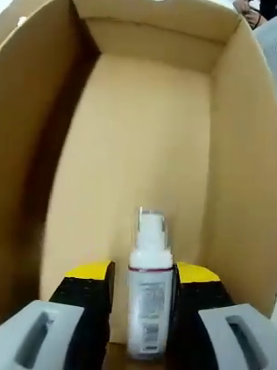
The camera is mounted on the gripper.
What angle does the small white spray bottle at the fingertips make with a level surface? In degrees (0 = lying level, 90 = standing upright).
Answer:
15 degrees
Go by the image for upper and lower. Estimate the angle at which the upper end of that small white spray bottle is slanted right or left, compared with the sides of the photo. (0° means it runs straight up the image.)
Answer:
4 degrees right
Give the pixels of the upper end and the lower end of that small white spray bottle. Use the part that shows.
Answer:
(x=154, y=208) and (x=143, y=359)
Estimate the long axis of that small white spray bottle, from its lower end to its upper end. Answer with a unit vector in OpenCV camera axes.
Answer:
(0.08, -0.90, 0.43)
